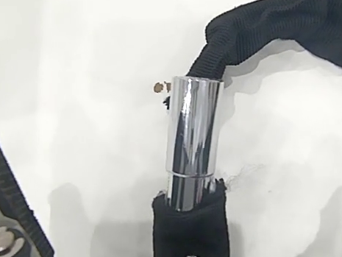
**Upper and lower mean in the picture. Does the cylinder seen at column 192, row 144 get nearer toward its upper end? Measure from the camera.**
Yep.

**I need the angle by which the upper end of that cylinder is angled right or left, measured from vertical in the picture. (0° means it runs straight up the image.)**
Right by 3°.

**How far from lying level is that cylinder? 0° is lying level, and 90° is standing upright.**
29°.

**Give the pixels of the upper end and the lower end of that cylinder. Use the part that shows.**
column 195, row 77 and column 189, row 211

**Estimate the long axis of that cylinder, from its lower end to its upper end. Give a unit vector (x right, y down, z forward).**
[0.04, -0.99, -0.15]

